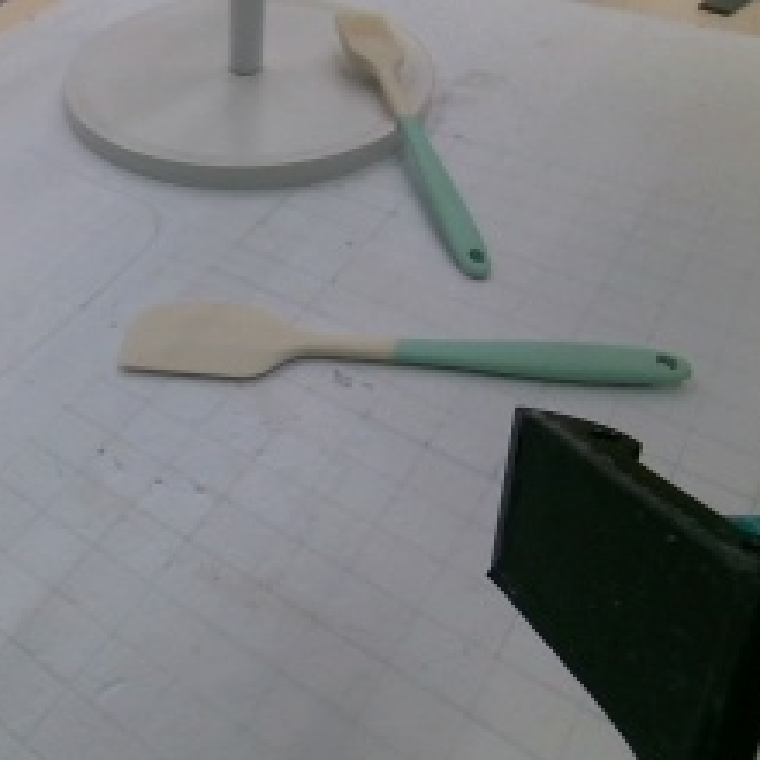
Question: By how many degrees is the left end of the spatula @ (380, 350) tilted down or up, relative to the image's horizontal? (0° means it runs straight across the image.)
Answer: 4° up

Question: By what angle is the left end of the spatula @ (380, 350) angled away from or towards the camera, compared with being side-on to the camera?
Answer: 4° towards

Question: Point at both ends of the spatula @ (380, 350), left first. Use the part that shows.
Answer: (123, 333) and (689, 371)

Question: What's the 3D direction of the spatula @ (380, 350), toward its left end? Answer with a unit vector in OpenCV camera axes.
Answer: (-0.99, -0.08, -0.06)

